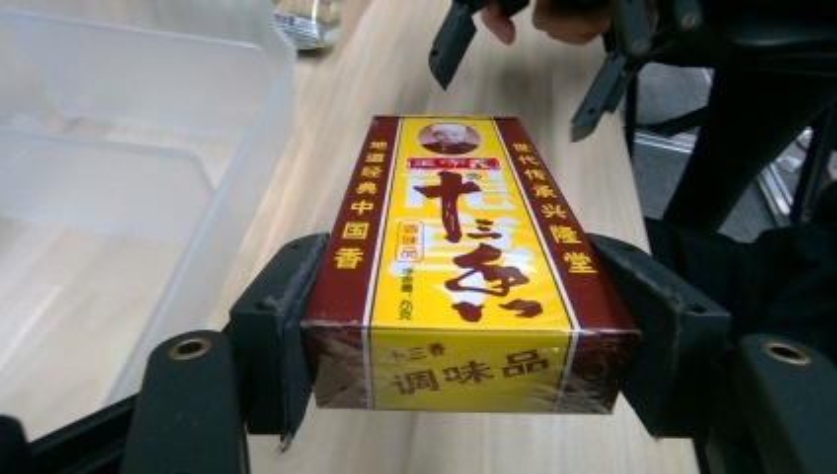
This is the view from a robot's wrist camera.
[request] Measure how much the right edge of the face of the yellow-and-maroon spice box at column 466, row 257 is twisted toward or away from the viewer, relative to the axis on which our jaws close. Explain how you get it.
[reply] Normal (right, down, forward): x=0.01, y=-0.80, z=-0.60
Line between the fingertips: x=1.00, y=0.00, z=0.00
Result: away by 1 degree
